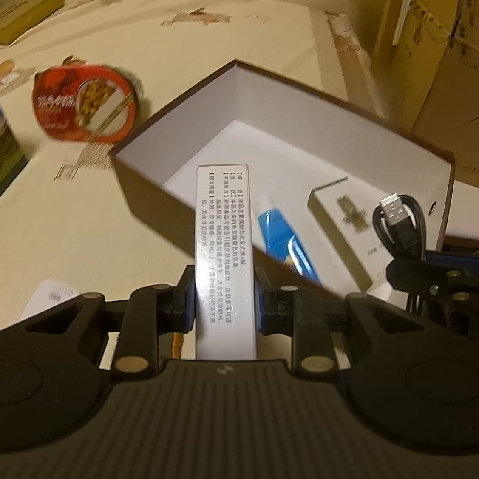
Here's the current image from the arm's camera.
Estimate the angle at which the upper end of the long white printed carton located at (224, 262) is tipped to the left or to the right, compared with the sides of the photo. 0°
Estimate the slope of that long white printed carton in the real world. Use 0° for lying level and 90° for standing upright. 10°
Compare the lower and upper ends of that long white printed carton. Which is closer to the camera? lower
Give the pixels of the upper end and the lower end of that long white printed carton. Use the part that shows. (225, 164) and (223, 360)
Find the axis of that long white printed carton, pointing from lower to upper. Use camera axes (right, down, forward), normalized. (-0.01, -0.95, 0.32)
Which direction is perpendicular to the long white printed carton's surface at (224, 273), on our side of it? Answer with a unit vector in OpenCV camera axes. (-0.01, -0.32, -0.95)
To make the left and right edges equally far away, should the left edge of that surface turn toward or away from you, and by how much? turn it 3° toward me
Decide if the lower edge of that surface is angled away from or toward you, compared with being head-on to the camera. toward
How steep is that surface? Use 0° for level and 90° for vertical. 10°
